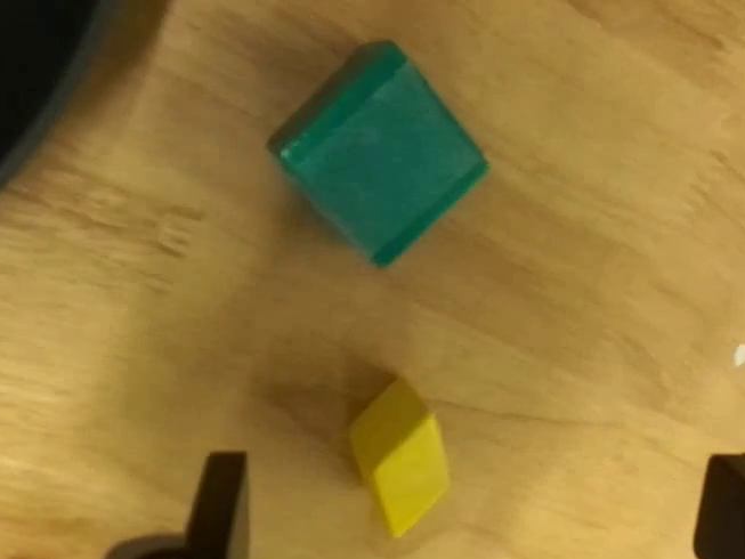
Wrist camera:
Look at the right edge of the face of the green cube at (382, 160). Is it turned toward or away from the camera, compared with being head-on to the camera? away
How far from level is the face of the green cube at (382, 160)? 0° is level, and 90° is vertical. 1°
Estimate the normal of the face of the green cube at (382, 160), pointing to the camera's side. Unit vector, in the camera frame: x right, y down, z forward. (0.23, 0.24, -0.94)
